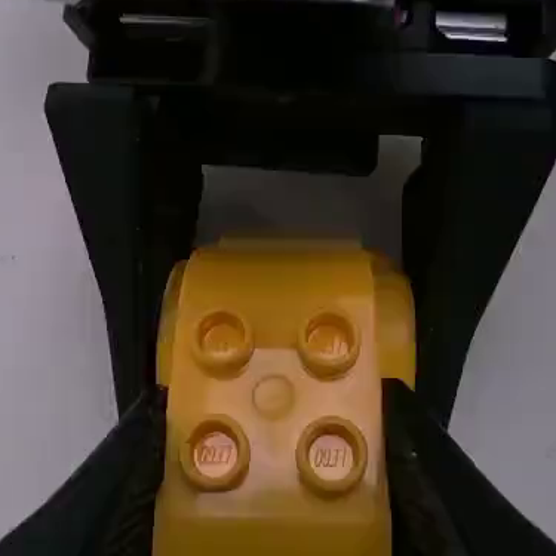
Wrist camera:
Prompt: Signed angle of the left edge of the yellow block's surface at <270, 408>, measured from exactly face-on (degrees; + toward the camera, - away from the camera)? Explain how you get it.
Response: Normal (right, down, forward): [-0.04, -0.35, -0.93]
Result: -3

